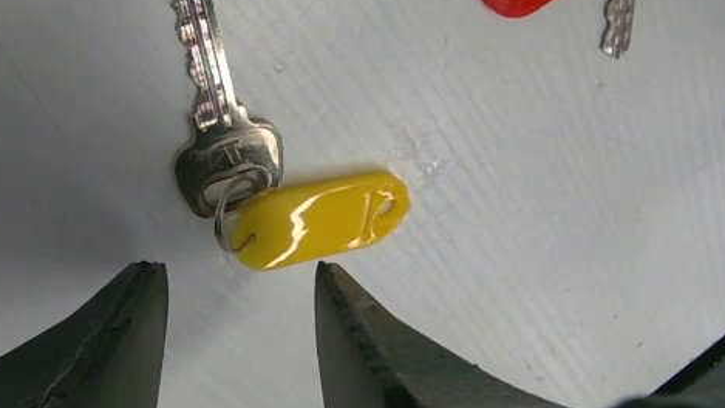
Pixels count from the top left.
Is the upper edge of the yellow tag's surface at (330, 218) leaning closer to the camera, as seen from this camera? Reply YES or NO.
YES
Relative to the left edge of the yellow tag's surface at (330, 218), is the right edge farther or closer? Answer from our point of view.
Farther
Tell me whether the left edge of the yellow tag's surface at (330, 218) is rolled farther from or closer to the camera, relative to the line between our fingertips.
Closer to the camera
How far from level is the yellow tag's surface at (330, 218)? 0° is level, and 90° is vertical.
2 degrees
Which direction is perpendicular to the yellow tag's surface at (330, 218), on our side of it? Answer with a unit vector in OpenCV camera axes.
(0.50, 0.46, -0.73)
